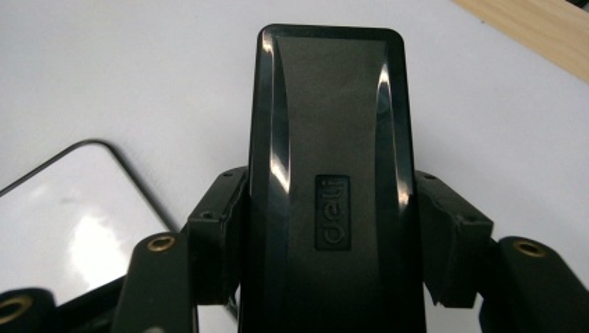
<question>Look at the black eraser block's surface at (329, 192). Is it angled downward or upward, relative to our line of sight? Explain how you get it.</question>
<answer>Normal (right, down, forward): [0.01, -0.24, -0.97]
Result: upward</answer>
